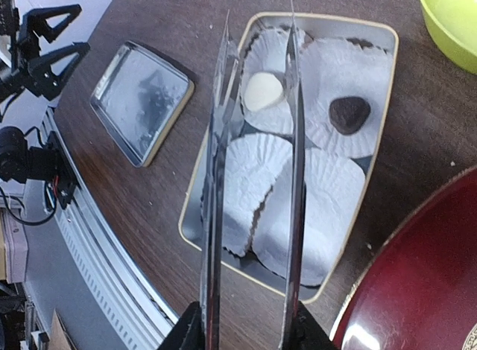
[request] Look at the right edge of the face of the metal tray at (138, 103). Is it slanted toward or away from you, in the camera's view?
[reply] toward me
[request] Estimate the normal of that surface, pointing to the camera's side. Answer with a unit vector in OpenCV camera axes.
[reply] (-0.47, -0.10, -0.88)
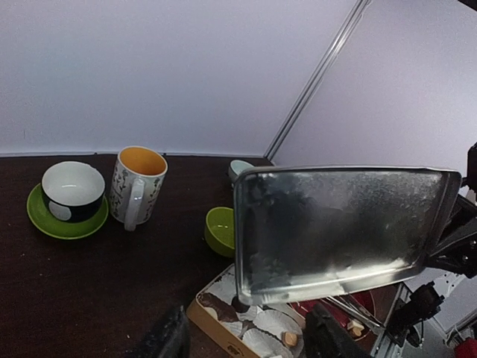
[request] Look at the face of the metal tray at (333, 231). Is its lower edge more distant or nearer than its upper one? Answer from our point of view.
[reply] more distant
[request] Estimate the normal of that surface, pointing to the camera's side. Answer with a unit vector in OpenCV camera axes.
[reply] (0.06, 0.37, -0.93)
